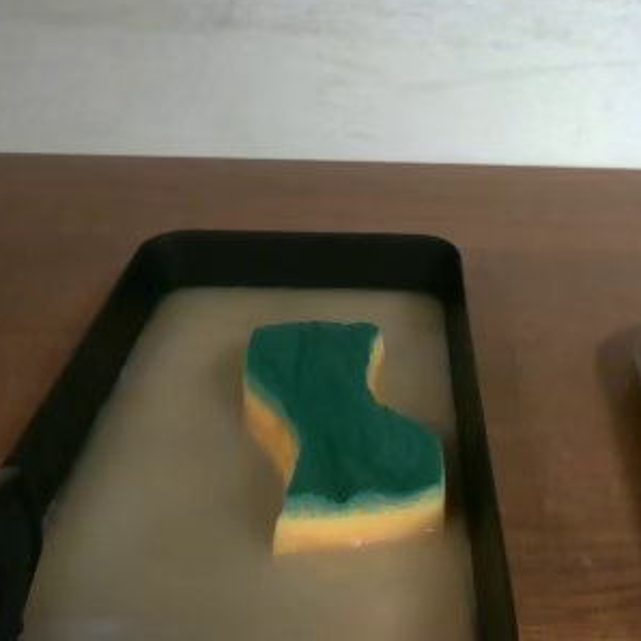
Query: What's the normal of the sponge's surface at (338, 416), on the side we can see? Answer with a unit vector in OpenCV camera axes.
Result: [-0.04, -0.80, -0.60]
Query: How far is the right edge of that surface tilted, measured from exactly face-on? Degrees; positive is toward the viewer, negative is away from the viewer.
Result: 2
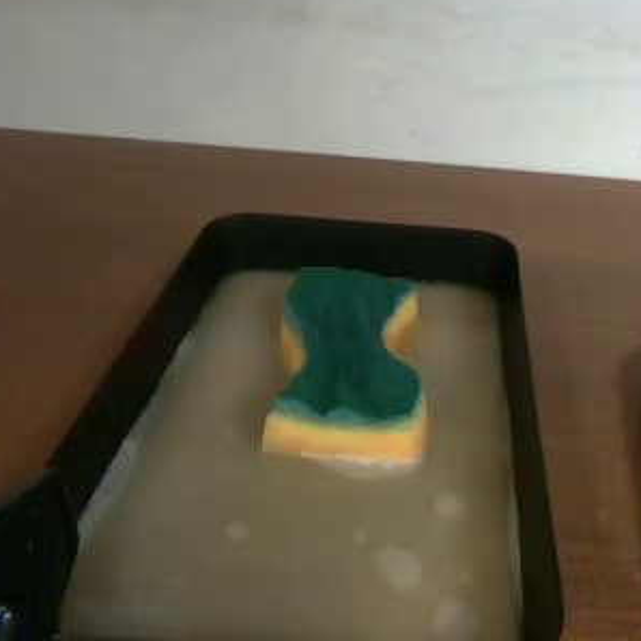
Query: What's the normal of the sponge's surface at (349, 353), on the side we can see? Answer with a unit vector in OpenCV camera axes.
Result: [0.05, -0.80, -0.60]
